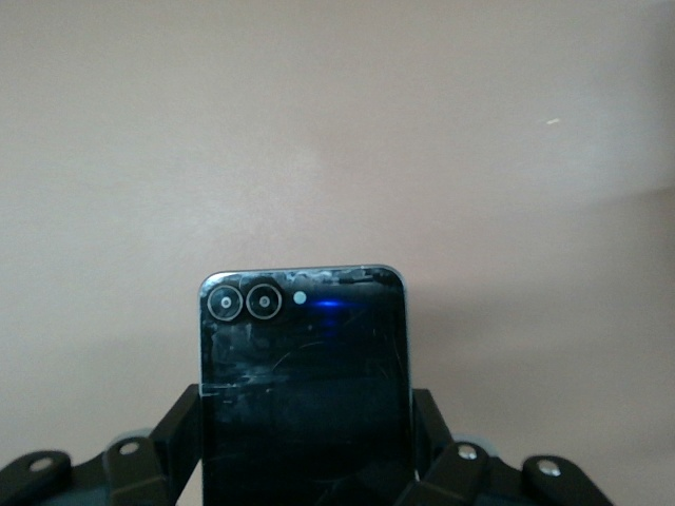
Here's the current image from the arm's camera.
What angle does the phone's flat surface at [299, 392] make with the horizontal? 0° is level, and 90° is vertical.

6°.

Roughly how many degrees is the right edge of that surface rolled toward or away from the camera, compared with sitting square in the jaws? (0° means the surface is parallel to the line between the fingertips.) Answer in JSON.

{"direction": "none", "degrees": 0}

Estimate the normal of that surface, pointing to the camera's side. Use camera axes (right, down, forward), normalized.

[-0.01, -0.11, -0.99]

